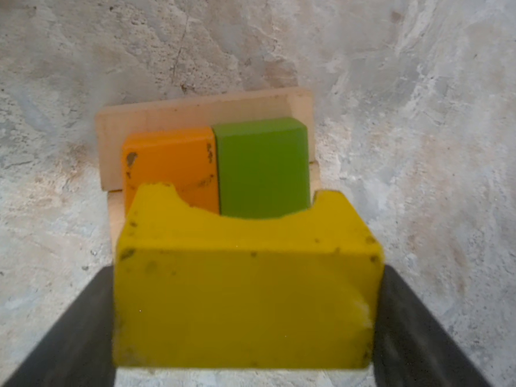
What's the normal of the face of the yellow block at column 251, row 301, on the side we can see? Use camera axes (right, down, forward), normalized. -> [0.08, 0.38, -0.92]
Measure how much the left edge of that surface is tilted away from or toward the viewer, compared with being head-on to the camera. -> toward by 4°
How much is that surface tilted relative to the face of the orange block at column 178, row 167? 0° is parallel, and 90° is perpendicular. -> 8°
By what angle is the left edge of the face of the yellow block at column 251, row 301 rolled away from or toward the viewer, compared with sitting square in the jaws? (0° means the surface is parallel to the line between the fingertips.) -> toward by 1°
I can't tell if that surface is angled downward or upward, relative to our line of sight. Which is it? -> down
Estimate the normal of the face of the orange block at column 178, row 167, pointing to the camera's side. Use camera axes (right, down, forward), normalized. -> [0.22, 0.36, -0.90]
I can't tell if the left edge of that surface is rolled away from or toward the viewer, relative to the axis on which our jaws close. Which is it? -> toward
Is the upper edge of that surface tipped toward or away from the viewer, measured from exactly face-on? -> toward
